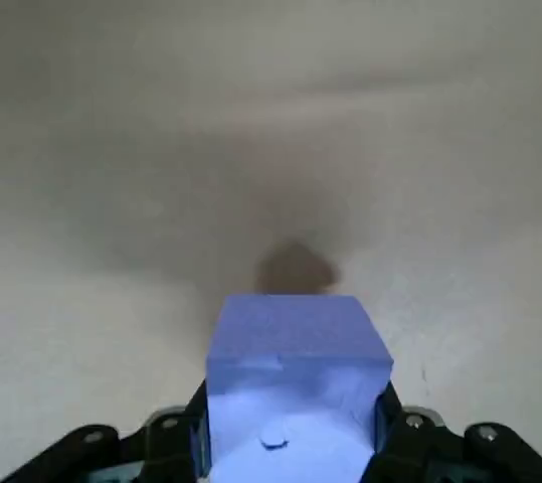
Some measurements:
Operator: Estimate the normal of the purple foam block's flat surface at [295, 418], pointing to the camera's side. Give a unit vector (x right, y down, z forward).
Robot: [-0.02, 0.18, -0.98]
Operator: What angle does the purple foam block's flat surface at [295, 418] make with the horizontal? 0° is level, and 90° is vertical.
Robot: 2°
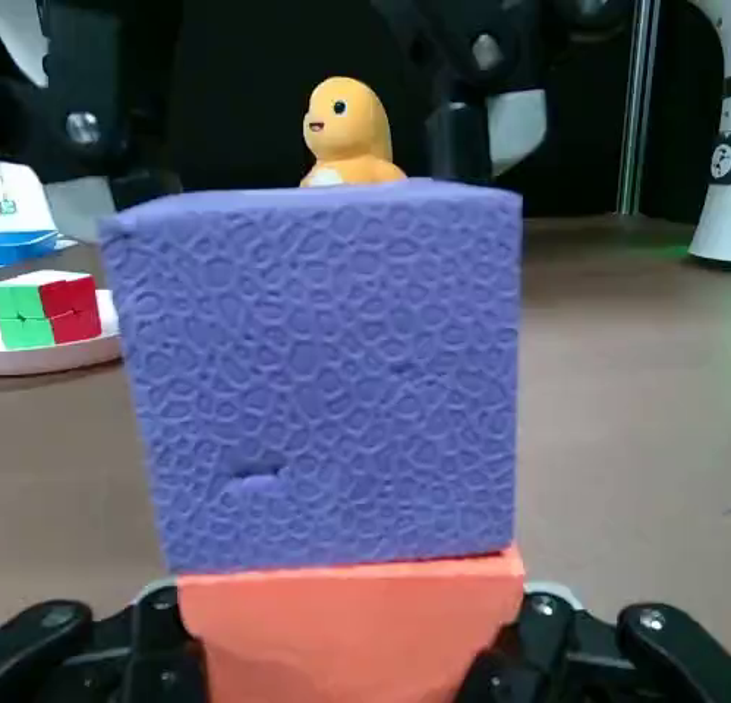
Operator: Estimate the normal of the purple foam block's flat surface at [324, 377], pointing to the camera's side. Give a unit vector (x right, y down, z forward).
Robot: [0.05, 0.31, -0.95]
